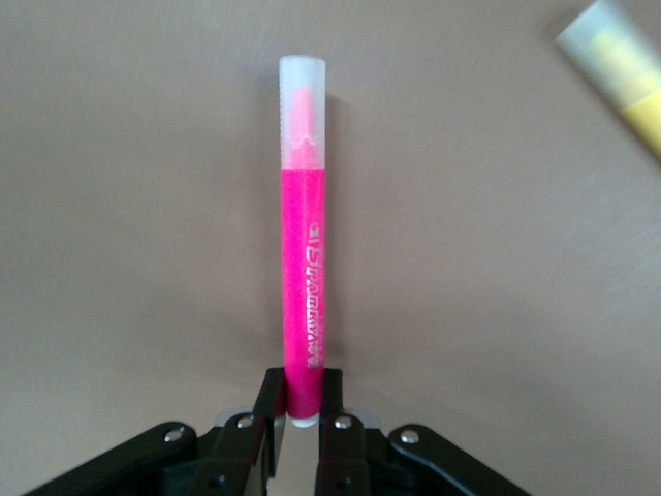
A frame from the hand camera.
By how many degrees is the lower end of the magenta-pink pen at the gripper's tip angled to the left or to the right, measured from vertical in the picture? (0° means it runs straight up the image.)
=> 0°.
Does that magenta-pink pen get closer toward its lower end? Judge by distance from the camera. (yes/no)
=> No.
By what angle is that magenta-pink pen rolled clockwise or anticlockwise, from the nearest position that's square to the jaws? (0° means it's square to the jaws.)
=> 1° clockwise.
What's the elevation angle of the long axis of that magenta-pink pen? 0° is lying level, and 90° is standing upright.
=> 1°.
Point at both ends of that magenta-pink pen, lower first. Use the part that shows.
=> 303,426 and 302,56
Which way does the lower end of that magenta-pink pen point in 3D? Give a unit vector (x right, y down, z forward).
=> x=-0.01, y=0.98, z=0.18
